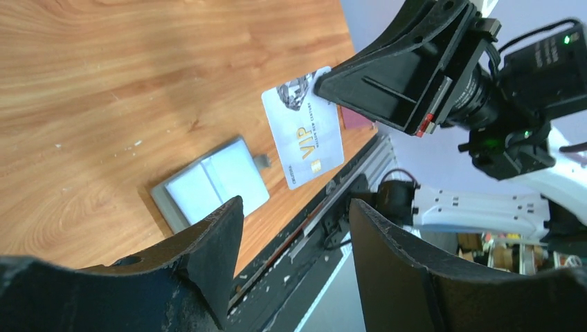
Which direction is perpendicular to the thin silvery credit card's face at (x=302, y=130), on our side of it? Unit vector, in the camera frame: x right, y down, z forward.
[0.44, 0.47, -0.76]

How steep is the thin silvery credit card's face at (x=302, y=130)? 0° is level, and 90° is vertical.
39 deg.

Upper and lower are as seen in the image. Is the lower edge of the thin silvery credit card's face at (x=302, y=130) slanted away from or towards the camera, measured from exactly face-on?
Away from the camera.

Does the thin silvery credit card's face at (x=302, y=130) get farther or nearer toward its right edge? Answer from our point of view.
Farther.

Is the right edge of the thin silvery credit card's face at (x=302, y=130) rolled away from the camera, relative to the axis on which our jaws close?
Yes.

